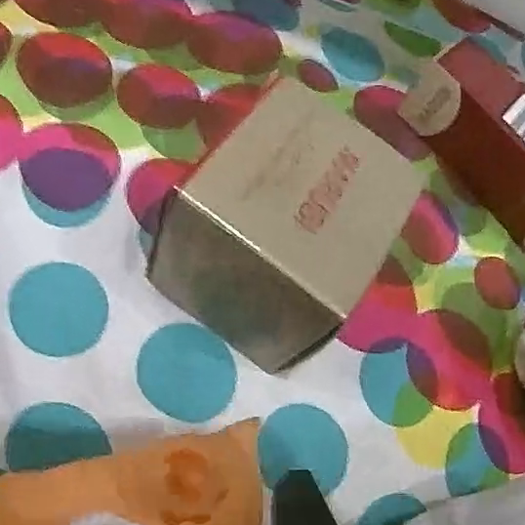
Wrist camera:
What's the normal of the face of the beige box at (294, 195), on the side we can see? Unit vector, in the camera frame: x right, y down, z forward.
[0.32, -0.36, -0.88]
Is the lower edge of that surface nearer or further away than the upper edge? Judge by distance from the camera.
Nearer
